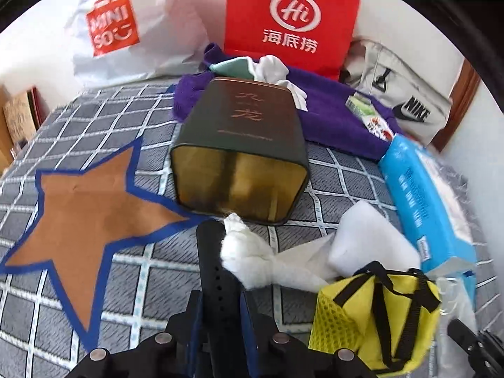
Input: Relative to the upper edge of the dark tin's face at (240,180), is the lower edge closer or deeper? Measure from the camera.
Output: deeper
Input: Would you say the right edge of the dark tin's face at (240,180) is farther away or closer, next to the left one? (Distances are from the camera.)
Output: closer
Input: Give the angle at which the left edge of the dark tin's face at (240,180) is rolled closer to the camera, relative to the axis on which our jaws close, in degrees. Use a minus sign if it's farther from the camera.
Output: -9
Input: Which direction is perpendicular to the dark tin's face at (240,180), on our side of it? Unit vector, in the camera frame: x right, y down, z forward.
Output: x=-0.08, y=0.74, z=-0.67
